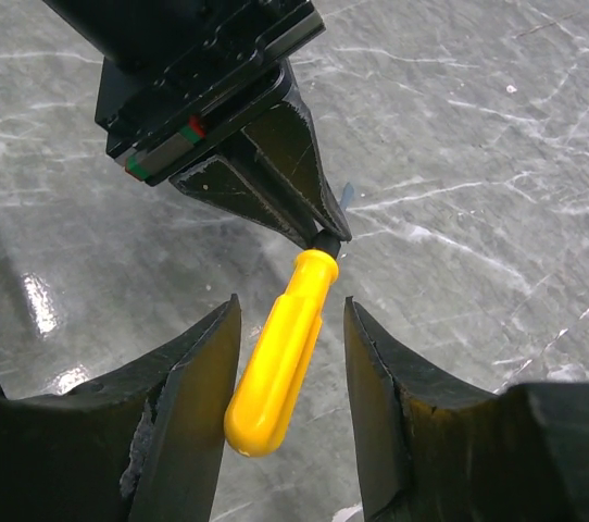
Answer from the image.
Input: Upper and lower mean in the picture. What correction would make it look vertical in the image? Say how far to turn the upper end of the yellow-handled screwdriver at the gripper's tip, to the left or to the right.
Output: turn it to the left by 21 degrees
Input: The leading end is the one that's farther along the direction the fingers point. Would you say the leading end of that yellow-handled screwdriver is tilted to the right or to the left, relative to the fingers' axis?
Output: to the right
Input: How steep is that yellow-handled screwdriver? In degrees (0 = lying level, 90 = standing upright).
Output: 22 degrees
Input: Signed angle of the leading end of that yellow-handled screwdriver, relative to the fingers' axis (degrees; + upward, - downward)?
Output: -8
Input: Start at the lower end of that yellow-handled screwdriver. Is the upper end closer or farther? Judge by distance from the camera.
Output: farther
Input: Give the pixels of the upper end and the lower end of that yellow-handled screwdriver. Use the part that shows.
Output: (330, 232) and (244, 455)
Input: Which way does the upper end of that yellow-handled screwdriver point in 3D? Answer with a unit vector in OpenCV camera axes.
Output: (0.29, -0.65, 0.71)
